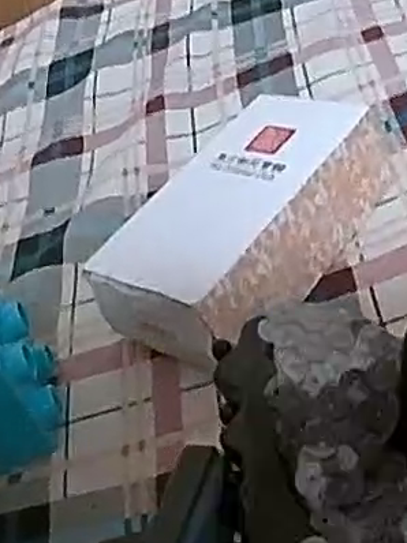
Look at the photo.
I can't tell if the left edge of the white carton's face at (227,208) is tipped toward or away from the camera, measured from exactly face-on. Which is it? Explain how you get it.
Normal (right, down, forward): x=-0.36, y=-0.68, z=-0.63
Result: Away
